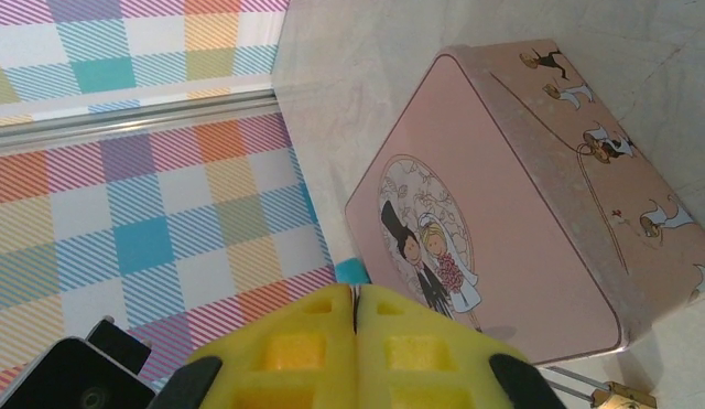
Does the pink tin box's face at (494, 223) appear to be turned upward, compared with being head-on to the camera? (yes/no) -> no
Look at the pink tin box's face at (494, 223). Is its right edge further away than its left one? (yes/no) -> no
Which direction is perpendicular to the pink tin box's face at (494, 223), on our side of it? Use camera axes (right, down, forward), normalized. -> x=-0.89, y=0.24, z=-0.39
